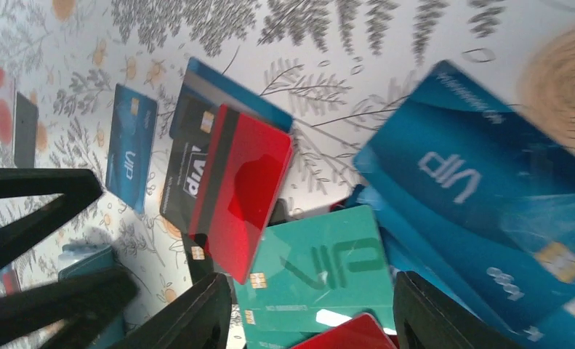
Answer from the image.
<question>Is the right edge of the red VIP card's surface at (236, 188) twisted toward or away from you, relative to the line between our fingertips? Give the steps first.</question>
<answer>Normal (right, down, forward): [-0.62, 0.06, -0.79]
Line between the fingertips: [0.99, -0.01, -0.11]
Result: Toward.</answer>
